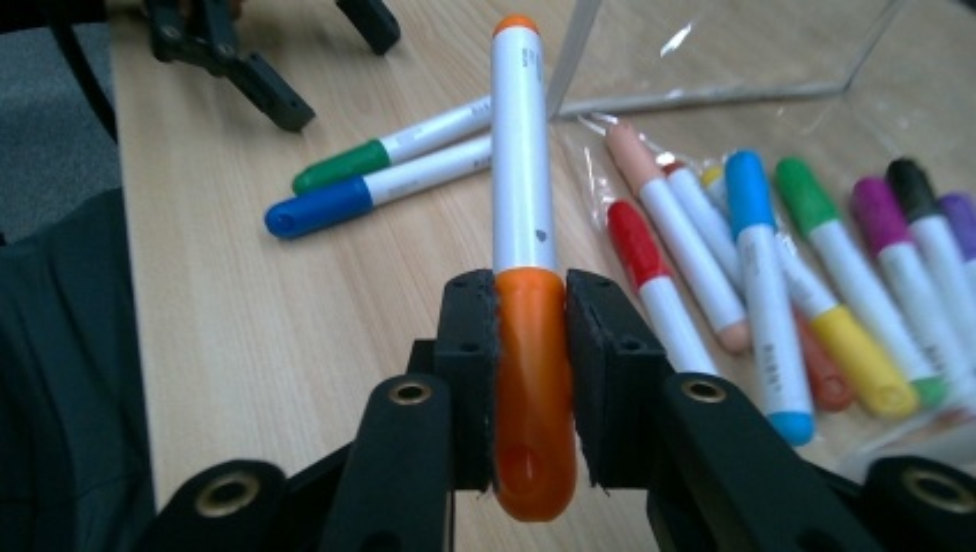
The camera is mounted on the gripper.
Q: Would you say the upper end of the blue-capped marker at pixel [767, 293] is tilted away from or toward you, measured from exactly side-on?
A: Away from me
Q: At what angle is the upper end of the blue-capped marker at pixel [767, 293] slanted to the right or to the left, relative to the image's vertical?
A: To the left by 10 deg
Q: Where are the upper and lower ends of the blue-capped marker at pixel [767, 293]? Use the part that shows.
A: [740, 151] and [794, 445]
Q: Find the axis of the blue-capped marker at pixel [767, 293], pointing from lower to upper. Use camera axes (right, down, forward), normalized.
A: x=0.14, y=-0.83, z=0.53
